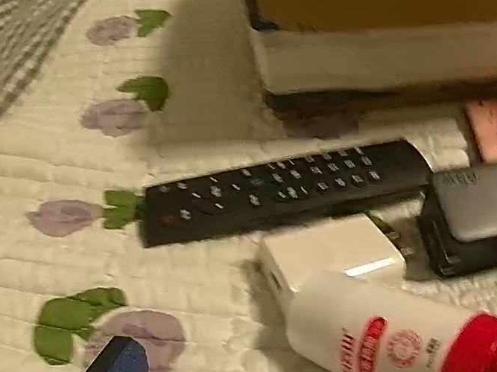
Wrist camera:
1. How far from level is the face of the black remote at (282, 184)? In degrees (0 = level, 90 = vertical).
8°
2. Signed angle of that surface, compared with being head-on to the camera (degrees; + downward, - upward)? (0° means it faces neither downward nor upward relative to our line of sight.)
-46
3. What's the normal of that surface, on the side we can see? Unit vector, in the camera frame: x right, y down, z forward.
(-0.10, -0.71, -0.69)
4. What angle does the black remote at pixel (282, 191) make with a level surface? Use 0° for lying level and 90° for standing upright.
5°
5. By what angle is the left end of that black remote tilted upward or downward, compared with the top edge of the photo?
downward by 12°
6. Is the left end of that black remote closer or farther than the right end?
closer
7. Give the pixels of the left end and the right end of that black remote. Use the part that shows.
(138, 224) and (428, 161)
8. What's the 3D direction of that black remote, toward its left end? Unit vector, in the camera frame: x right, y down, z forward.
(-0.97, 0.21, -0.09)
